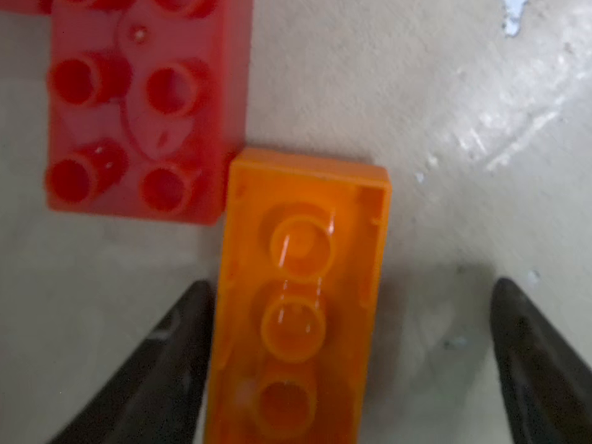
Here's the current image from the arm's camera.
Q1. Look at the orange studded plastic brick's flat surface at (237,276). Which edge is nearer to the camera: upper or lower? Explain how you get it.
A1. Normal (right, down, forward): x=-0.13, y=0.33, z=-0.93
Result: upper

